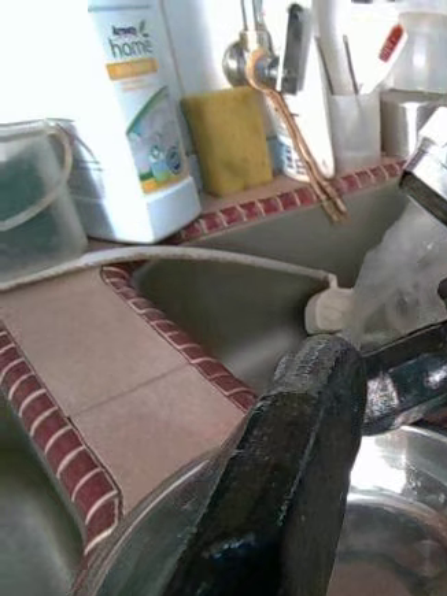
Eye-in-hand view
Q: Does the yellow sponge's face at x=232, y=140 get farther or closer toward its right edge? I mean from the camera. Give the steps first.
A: Normal (right, down, forward): (0.46, 0.26, -0.85)
Result: Farther
